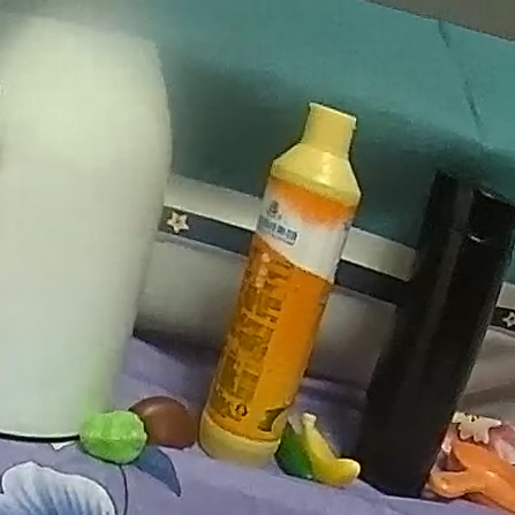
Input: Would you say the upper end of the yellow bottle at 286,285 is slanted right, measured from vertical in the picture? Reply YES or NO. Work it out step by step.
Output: Ends: upper 335,107; lower 227,463
Result: YES
